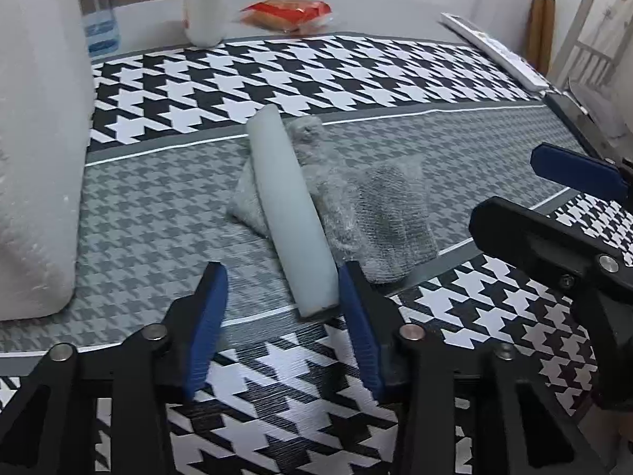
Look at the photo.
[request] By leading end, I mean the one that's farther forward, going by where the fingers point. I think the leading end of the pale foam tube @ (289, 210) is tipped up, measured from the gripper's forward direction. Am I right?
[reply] Yes.
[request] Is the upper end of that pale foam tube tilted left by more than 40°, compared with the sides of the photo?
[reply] No.
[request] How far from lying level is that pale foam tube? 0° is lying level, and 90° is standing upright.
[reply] 7°.
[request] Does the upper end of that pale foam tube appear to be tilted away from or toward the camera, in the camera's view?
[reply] Away.
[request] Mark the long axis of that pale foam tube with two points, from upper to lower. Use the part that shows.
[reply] (257, 108) and (320, 312)
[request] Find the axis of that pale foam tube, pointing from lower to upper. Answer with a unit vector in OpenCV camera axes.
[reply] x=-0.30, y=-0.89, z=0.33
